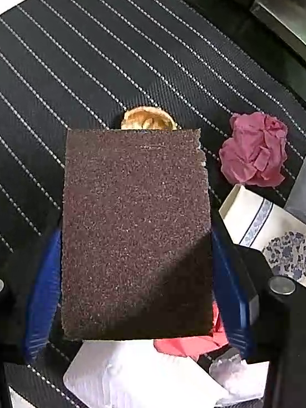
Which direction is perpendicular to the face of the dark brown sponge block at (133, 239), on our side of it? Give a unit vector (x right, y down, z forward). (0.07, -0.18, -0.98)
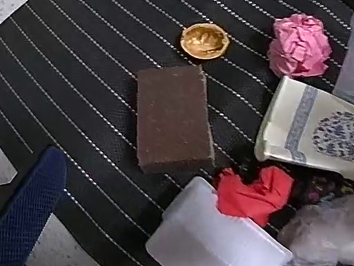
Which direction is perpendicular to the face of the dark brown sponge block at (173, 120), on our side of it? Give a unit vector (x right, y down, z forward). (-0.09, -0.33, -0.94)
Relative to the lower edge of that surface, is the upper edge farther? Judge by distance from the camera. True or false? true
